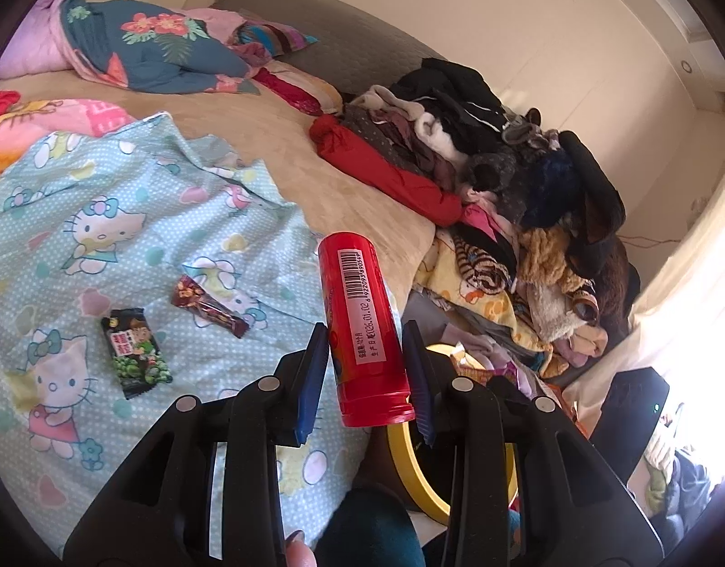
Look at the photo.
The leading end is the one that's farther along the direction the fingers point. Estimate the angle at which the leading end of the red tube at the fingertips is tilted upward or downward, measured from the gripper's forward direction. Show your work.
Ends: upper column 342, row 232; lower column 379, row 427
Axis, lower to upper (right, down, forward): [-0.18, -0.85, 0.50]
Fingers: [-0.01, -0.32, 0.95]
Result: 40° up
